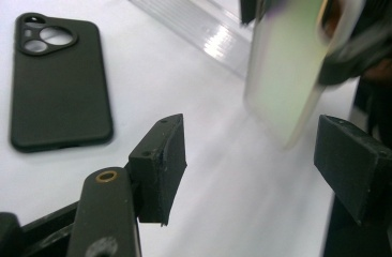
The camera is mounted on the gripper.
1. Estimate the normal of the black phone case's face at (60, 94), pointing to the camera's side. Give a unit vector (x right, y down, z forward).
[0.27, -0.50, -0.82]
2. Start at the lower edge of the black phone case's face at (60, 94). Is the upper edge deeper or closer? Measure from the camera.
Deeper
